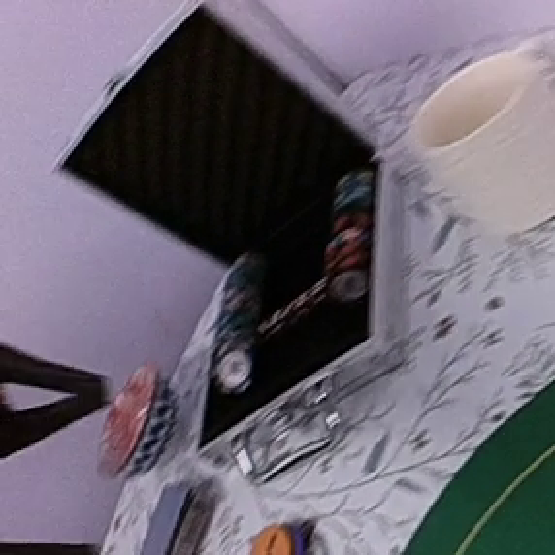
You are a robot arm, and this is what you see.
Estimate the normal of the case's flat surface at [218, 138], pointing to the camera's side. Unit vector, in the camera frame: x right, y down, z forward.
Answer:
(-0.01, 0.77, -0.64)
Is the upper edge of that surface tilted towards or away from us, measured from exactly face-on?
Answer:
towards
